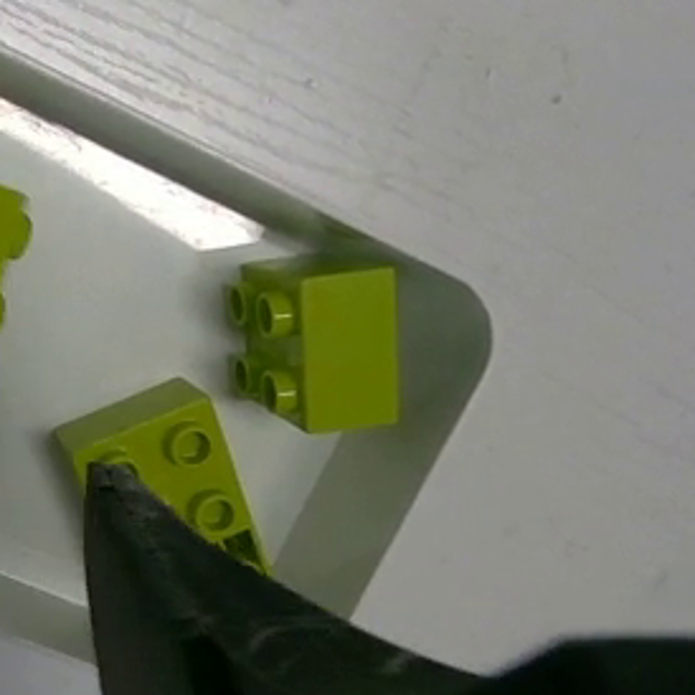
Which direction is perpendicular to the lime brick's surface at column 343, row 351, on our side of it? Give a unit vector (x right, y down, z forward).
(0.40, 0.18, -0.90)
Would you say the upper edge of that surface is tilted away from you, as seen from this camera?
nope
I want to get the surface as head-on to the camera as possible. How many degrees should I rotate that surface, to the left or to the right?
turn it 24° left
